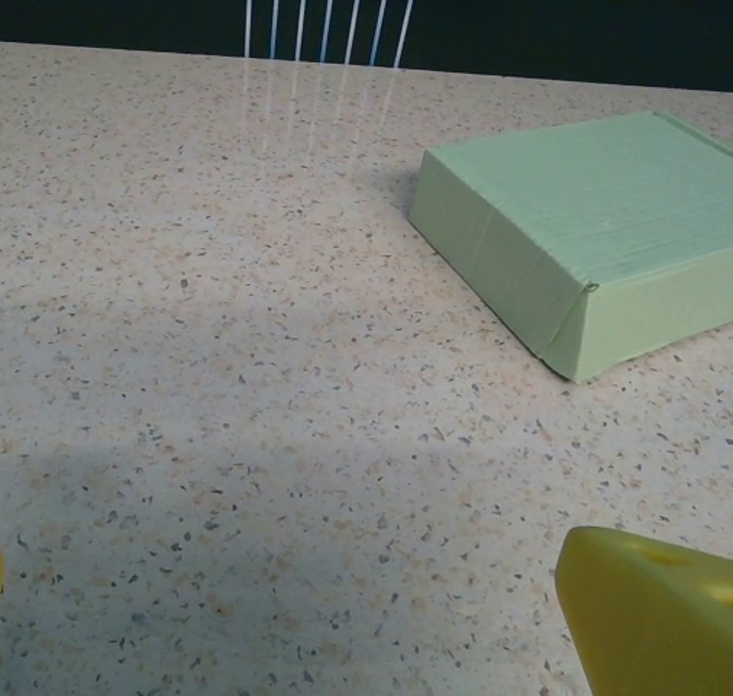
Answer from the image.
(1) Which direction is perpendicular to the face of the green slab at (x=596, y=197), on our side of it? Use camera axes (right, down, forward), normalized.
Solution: x=0.19, y=-0.66, z=-0.73
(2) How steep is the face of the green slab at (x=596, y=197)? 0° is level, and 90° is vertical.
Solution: 1 degree
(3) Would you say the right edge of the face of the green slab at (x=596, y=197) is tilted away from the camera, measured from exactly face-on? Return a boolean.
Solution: true
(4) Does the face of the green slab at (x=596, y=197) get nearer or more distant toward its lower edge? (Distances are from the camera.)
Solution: nearer
